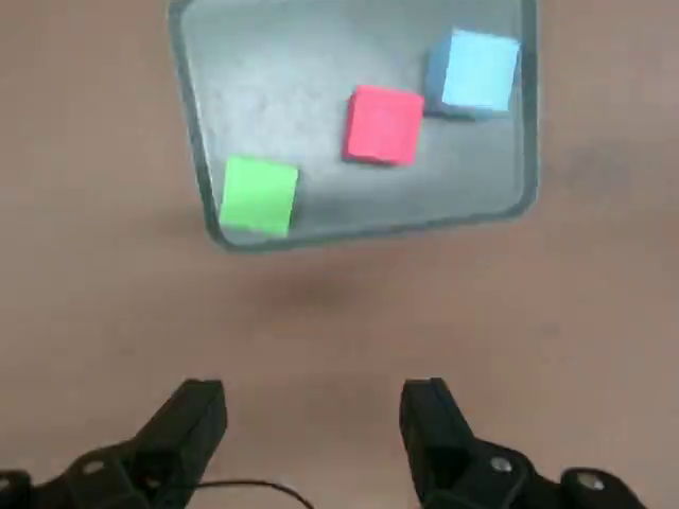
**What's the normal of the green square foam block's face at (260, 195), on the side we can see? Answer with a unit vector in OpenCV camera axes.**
[0.11, 0.20, -0.97]

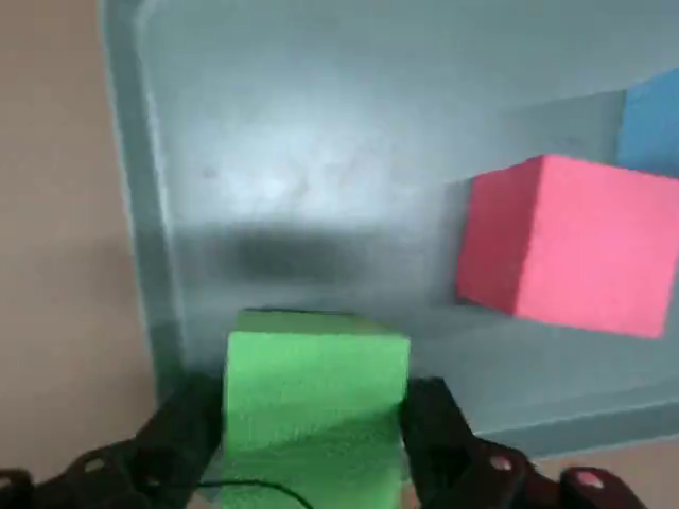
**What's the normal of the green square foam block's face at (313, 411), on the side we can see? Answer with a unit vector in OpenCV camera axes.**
[0.09, -0.05, -0.99]

